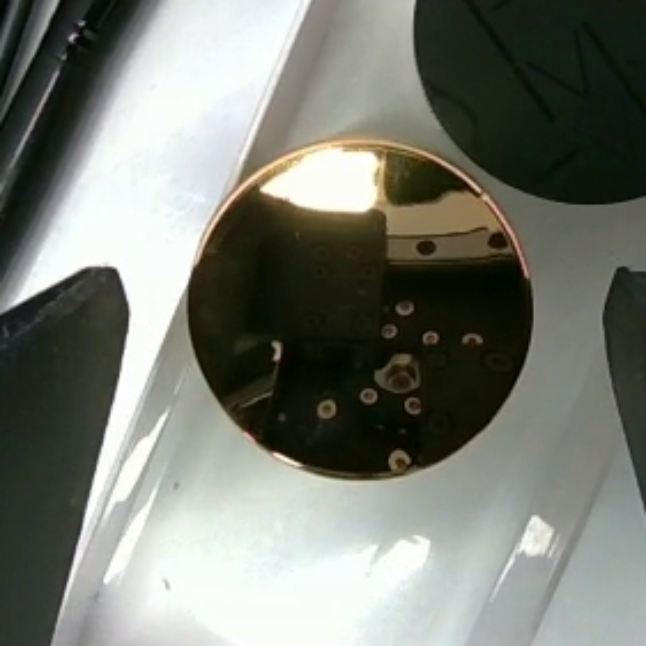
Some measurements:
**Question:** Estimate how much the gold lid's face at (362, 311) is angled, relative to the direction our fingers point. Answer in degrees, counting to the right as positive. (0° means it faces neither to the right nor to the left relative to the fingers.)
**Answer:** -6

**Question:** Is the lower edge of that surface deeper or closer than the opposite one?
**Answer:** Deeper.

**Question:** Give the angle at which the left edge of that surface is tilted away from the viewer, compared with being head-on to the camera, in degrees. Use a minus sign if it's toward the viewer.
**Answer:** 5

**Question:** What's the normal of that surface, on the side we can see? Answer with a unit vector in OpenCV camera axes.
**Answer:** (-0.13, 0.24, -0.96)

